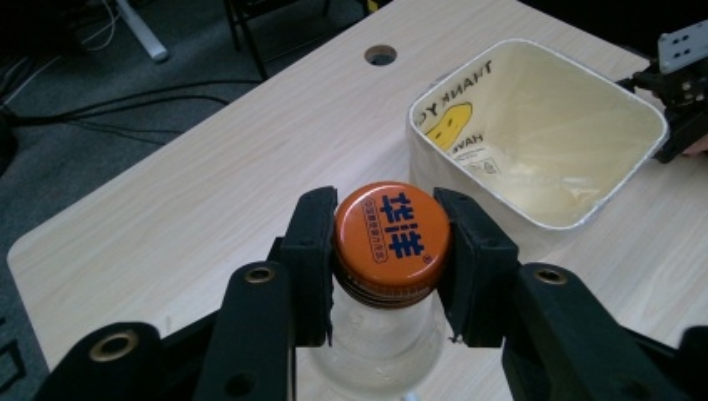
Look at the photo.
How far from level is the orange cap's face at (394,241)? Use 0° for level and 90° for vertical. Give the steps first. Normal (right, down, forward): [0.00, -0.58, -0.81]
Up: [-0.07, -0.50, -0.86]
Result: 7 degrees
